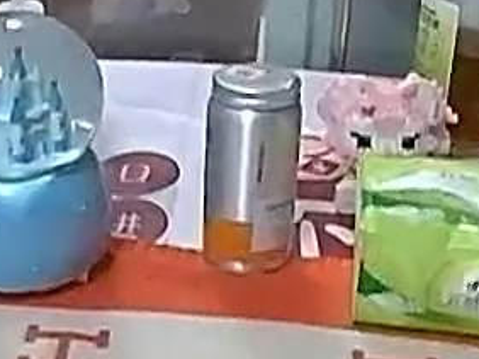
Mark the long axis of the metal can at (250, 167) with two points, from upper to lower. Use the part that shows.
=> (252, 64) and (248, 271)
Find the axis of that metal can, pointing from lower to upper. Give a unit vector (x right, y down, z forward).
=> (0.01, -0.93, -0.36)
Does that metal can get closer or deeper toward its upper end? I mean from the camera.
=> Closer.
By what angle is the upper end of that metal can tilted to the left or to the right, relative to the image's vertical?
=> Right by 1°.
